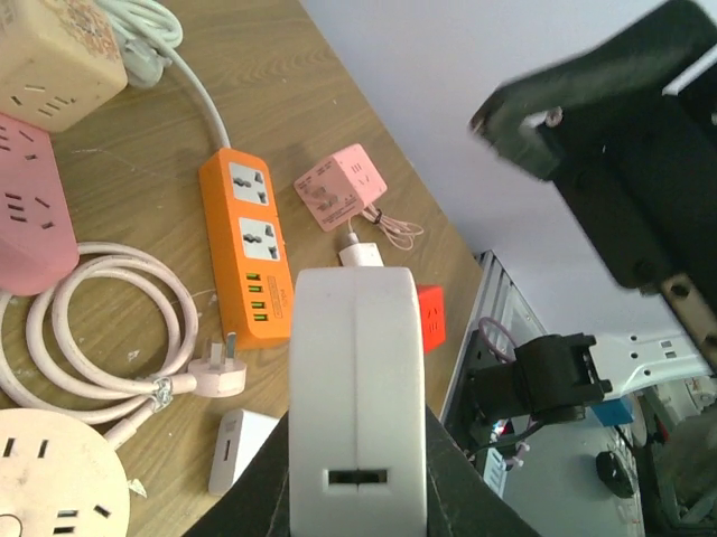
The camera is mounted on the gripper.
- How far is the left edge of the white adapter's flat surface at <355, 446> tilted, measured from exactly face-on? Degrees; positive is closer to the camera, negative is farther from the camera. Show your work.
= Normal (right, down, forward): x=0.00, y=-0.17, z=-0.99
Result: 0
